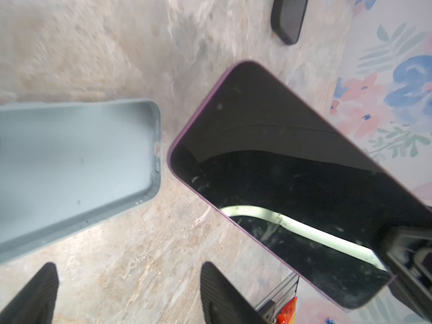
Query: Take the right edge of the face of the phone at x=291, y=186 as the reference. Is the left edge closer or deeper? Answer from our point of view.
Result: closer
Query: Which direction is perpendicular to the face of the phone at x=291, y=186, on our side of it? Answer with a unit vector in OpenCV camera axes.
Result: [0.34, 0.21, -0.92]
